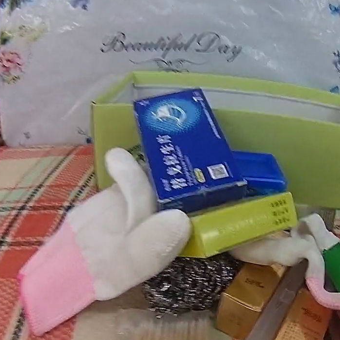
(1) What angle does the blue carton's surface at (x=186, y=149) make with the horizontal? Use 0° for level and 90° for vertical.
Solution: 22°
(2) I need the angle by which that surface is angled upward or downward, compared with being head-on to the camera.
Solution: up by 46°
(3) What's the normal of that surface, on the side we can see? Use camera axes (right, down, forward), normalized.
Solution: (-0.07, -0.68, -0.73)
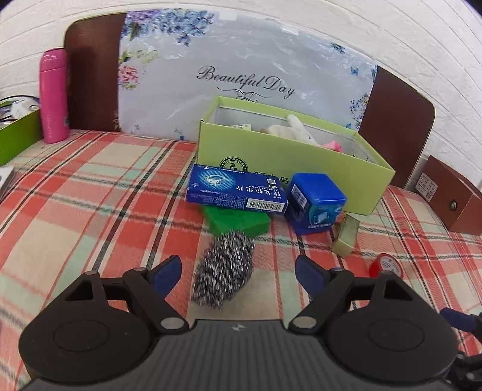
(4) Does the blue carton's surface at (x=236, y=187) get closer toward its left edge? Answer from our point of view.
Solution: yes
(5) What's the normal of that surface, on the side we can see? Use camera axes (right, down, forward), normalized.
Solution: (0.21, -0.79, -0.57)
